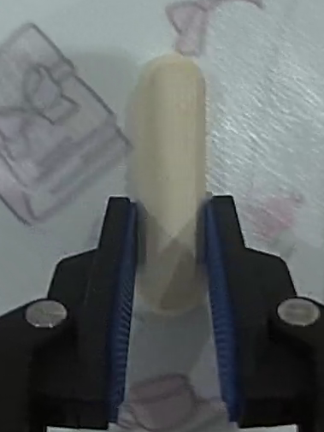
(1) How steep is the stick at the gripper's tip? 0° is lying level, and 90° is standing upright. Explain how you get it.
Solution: Ends: upper (168, 53); lower (170, 313)
Axis, lower to upper (right, down, forward): (-0.01, -0.99, -0.15)
Up: (0.06, 0.16, -0.99)
Result: 0°.
